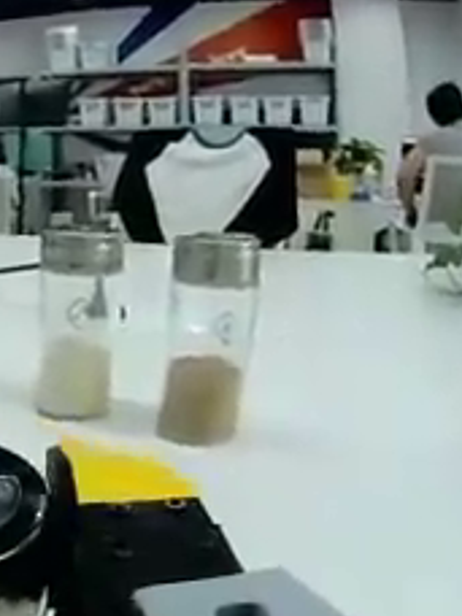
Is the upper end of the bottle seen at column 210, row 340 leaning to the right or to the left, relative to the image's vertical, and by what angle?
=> to the right by 7 degrees
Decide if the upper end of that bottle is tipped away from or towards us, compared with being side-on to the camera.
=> towards us
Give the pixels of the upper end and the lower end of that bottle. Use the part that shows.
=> column 219, row 234 and column 194, row 445
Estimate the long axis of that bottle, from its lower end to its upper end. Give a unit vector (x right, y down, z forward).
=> x=0.08, y=-0.97, z=-0.23
